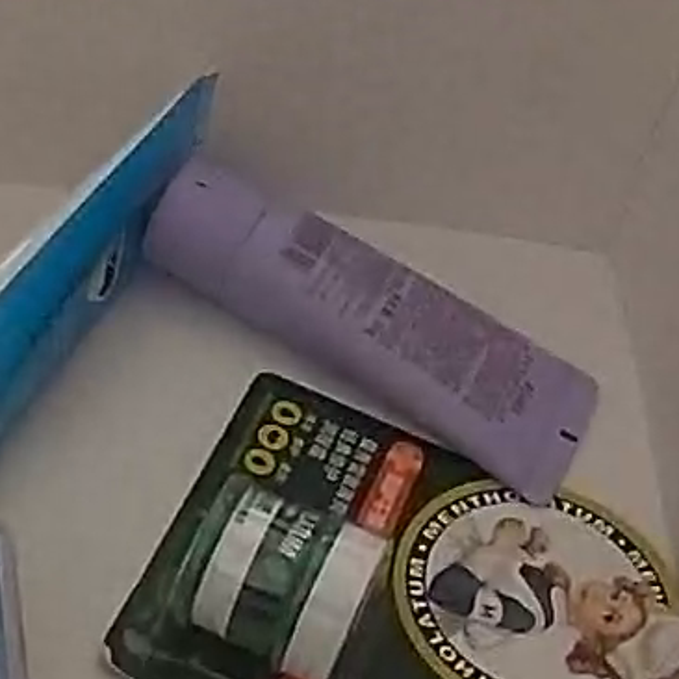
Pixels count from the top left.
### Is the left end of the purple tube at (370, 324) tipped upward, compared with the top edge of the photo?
Yes.

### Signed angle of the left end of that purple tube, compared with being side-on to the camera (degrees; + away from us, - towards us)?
-2

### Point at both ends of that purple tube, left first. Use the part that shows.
(152, 205) and (582, 452)

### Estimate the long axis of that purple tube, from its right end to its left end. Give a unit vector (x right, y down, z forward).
x=-0.87, y=-0.49, z=-0.02

